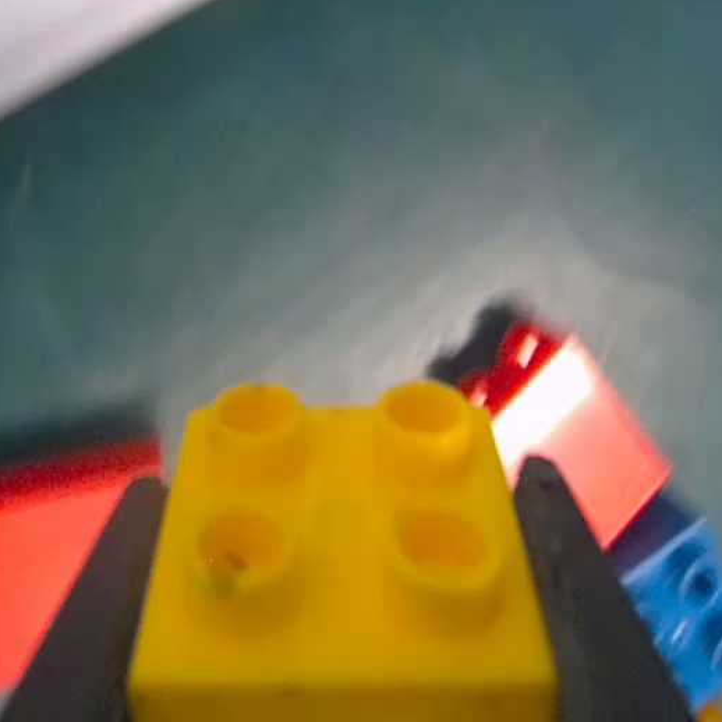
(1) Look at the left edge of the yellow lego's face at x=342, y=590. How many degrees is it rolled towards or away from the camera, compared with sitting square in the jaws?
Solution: Towards by 1°.
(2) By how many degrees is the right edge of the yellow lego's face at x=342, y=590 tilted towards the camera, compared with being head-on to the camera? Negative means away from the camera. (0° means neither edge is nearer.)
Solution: -1
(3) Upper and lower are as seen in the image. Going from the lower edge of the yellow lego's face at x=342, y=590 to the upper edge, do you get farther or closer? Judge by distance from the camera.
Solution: Farther.
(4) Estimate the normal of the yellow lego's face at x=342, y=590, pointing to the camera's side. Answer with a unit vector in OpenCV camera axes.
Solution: x=0.03, y=-0.73, z=-0.68
